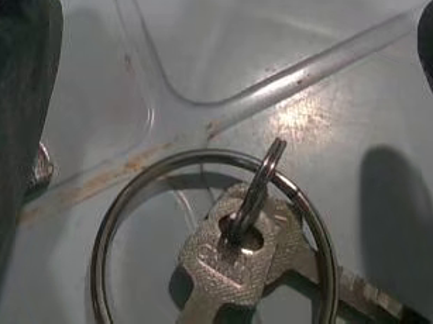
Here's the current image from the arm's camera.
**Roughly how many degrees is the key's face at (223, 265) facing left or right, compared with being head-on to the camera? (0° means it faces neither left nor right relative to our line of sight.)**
right by 9 degrees

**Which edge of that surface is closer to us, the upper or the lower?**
lower

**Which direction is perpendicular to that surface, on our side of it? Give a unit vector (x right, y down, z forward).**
[0.14, -0.51, -0.85]

